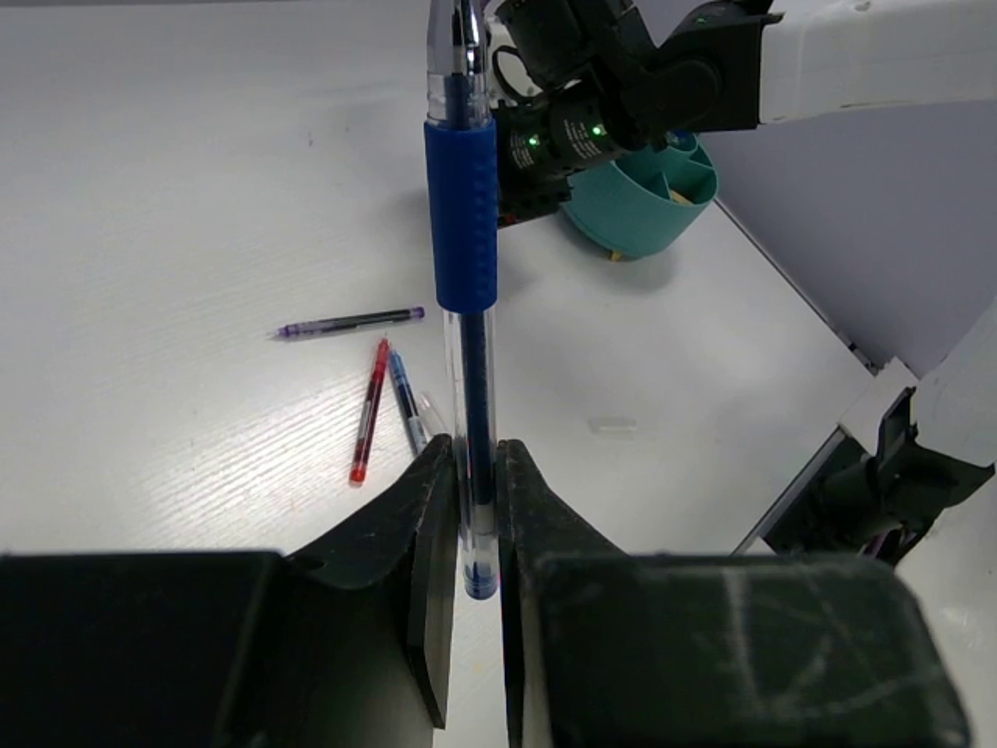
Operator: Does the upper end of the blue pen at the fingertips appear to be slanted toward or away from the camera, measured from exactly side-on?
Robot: Toward the camera
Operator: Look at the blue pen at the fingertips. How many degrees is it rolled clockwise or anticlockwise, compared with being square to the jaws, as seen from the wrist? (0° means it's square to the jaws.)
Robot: 0°
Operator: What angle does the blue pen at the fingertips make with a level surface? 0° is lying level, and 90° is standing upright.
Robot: 59°
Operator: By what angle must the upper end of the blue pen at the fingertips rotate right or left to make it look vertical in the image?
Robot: Turn it right by 3°
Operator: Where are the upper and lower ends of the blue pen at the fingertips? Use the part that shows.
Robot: (x=456, y=0) and (x=483, y=599)
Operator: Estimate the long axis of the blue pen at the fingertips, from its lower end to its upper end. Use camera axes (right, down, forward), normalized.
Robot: x=-0.01, y=-0.80, z=-0.60
